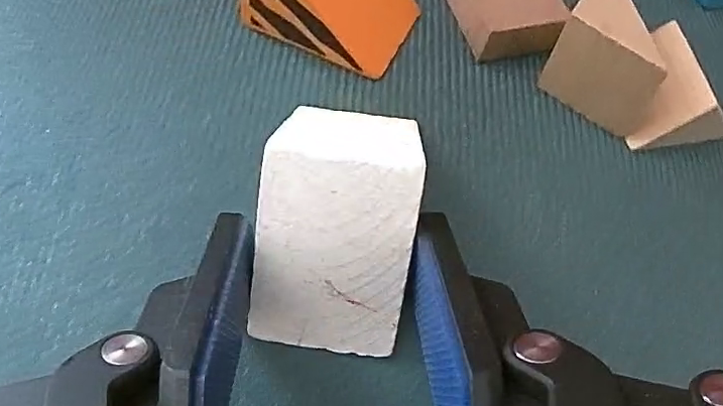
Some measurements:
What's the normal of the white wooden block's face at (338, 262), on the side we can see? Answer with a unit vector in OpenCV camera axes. x=-0.05, y=0.37, z=-0.93
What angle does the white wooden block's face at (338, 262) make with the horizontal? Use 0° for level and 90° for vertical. 48°
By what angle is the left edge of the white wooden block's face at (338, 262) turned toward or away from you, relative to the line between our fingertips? away by 6°
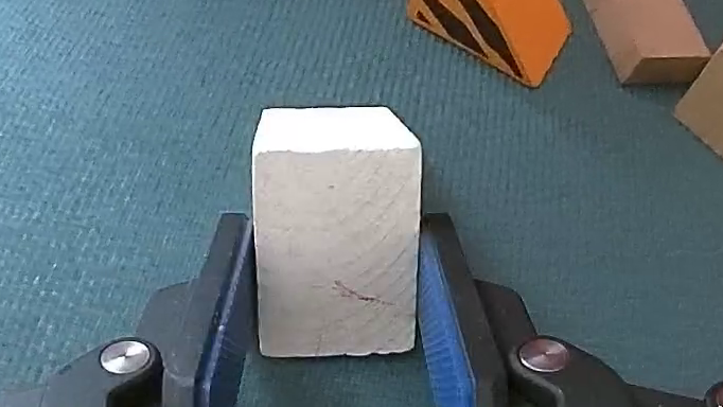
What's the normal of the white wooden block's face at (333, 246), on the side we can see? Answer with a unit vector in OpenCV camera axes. x=0.10, y=0.30, z=-0.95
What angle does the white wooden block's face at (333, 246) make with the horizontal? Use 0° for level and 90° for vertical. 45°
